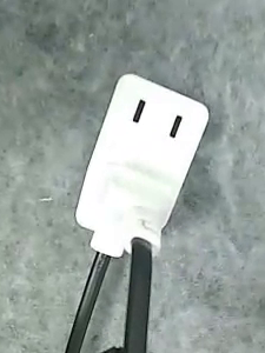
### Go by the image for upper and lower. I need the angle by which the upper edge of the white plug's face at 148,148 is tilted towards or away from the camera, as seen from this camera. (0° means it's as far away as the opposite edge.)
1° towards the camera

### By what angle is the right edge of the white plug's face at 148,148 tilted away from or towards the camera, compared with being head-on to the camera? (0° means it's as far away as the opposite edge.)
3° away from the camera

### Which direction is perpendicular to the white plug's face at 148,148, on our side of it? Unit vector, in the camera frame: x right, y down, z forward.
(0.02, 0.06, -1.00)

